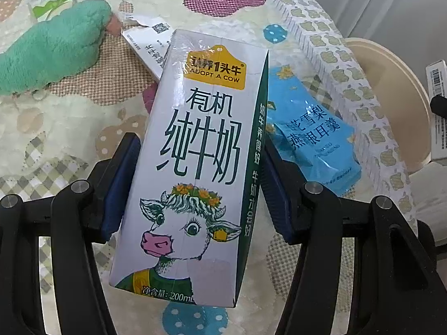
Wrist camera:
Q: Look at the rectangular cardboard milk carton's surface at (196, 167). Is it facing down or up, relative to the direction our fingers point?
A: up
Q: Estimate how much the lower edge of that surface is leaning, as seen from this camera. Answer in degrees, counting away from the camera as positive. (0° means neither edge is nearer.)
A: -9
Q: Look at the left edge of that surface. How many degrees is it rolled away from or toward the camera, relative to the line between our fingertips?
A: toward the camera by 3 degrees
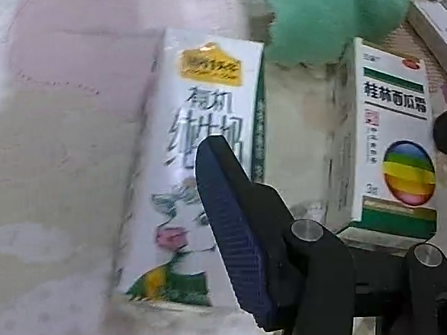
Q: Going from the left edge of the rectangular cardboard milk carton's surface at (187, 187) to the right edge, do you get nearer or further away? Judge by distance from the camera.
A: further away
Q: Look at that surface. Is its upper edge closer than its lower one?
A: nope
